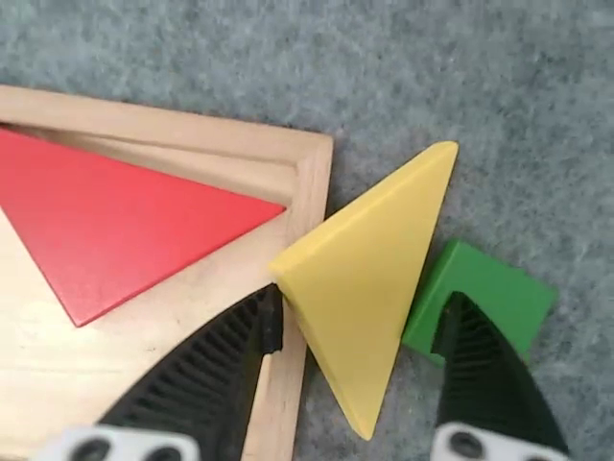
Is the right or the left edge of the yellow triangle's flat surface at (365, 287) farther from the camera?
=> The right edge.
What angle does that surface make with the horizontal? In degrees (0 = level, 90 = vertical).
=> 22 deg.
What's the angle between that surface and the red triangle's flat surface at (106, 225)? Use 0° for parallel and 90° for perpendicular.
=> 22 deg.
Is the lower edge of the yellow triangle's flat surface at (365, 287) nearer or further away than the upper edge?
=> Further away.
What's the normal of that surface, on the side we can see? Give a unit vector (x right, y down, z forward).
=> (0.39, 0.17, -0.91)
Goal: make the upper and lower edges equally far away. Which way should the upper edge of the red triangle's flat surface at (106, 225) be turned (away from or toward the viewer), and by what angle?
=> Turn it 2 deg away from the viewer.
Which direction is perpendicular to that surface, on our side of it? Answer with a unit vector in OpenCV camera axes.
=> (0.04, 0.04, -1.00)
